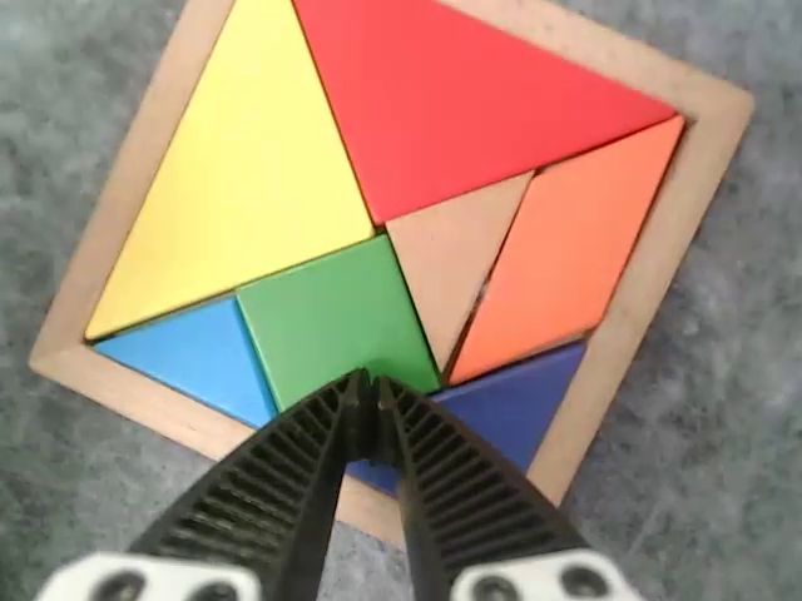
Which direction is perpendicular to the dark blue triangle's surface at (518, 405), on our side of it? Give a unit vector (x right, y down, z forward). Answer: (-0.06, 0.07, -1.00)
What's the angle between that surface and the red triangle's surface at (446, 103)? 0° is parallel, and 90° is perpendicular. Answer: 2°
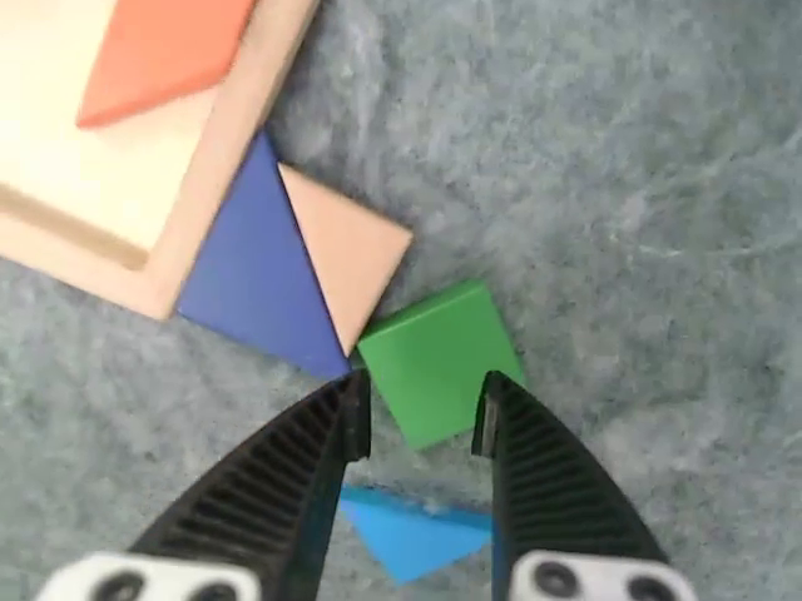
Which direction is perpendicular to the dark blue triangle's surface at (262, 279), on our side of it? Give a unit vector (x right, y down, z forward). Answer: (0.08, 0.24, -0.97)
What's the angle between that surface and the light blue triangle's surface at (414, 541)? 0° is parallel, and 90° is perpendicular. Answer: 4°
